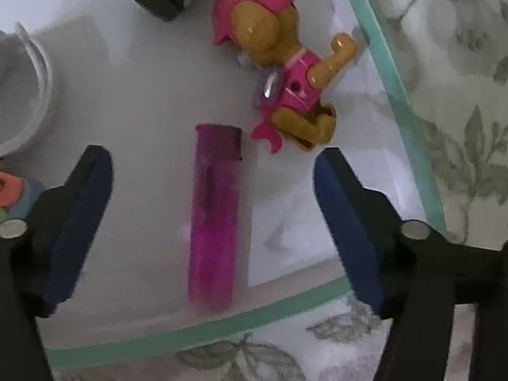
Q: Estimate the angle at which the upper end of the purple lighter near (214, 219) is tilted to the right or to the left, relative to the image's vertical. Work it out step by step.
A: Ends: upper (220, 124); lower (208, 312)
Result: 4 deg right
